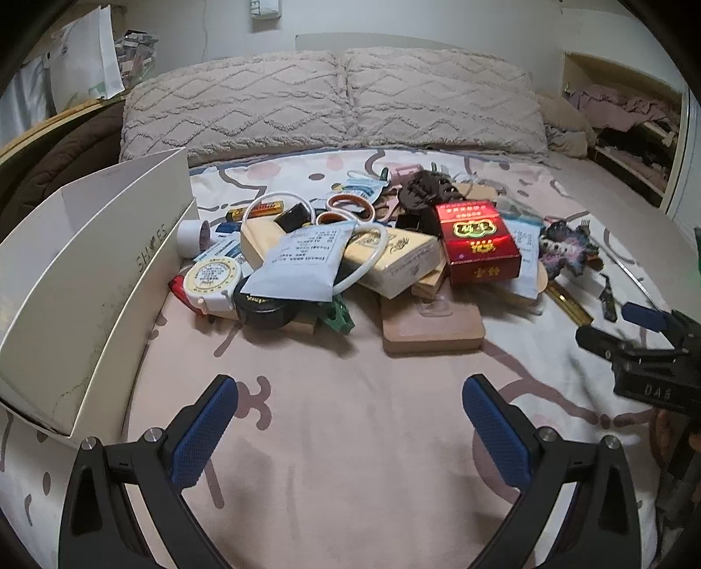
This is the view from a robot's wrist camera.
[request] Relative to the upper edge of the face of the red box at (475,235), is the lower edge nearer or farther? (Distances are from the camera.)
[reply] nearer
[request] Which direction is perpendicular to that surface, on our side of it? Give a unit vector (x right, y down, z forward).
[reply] x=-0.29, y=-0.68, z=-0.67
